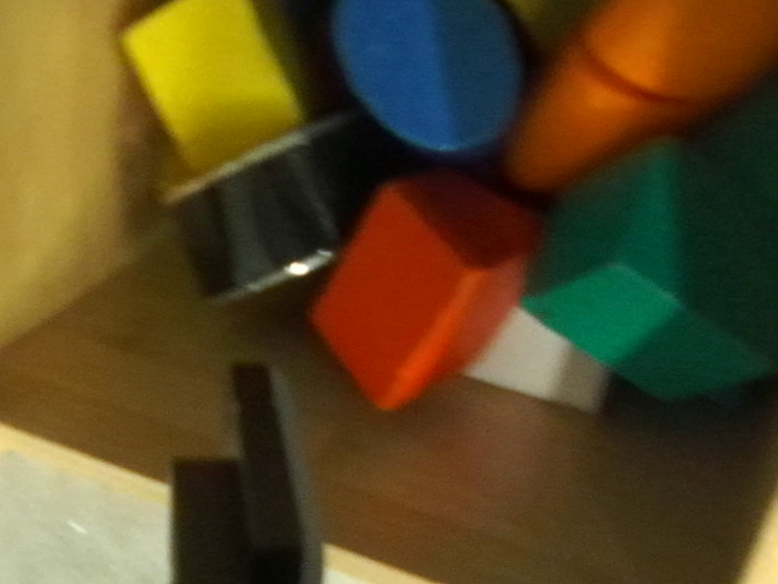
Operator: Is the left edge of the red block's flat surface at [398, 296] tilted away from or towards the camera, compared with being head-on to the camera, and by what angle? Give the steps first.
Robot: Normal (right, down, forward): [-0.68, 0.08, -0.72]
Result: away from the camera by 43°
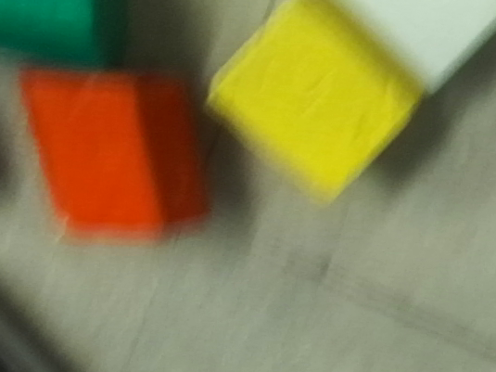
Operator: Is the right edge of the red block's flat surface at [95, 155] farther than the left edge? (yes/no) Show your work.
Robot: Normal (right, down, forward): [-0.17, 0.21, -0.96]
Result: no
